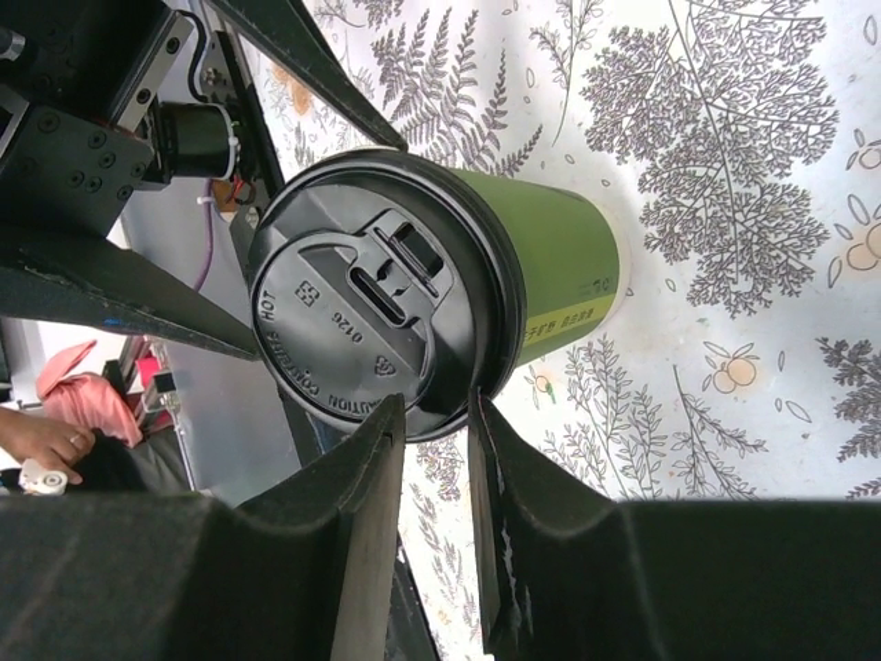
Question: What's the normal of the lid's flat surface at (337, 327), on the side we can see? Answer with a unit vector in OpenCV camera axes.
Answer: [-0.42, 0.28, -0.86]

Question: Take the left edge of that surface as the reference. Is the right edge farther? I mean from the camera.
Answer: No

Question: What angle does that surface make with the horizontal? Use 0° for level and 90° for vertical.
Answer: 24°

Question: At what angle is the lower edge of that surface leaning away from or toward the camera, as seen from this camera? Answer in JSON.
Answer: {"direction": "away", "degrees": 20}

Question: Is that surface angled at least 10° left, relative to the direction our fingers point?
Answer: Yes

